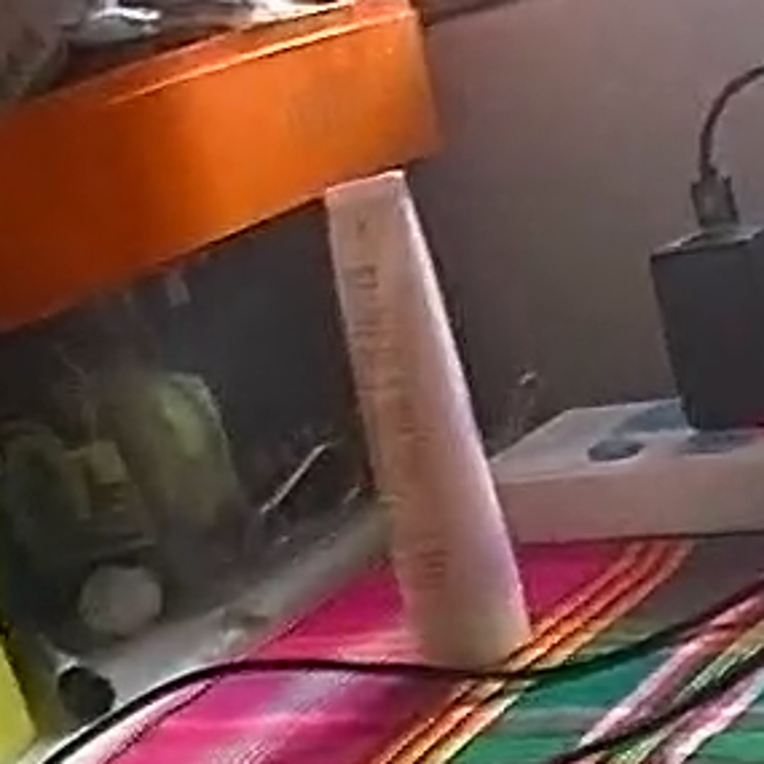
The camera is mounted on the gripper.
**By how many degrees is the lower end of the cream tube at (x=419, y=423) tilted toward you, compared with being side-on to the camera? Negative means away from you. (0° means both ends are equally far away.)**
-9

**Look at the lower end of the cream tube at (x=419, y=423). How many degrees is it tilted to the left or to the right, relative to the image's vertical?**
To the right by 14°

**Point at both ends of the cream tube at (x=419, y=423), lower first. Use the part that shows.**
(x=483, y=668) and (x=363, y=177)

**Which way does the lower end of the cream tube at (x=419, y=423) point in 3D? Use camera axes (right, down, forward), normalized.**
[0.27, 0.96, 0.12]

